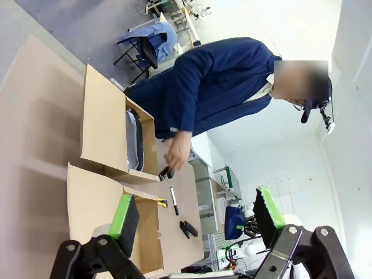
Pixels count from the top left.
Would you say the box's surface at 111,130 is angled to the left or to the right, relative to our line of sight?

right

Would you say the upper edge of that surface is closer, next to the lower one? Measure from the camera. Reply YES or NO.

NO

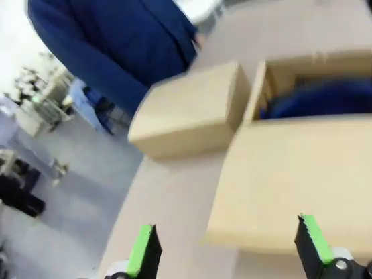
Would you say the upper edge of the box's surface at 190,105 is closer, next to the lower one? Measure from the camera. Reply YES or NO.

NO

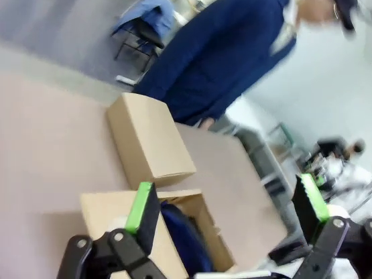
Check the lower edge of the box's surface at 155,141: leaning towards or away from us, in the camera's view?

towards

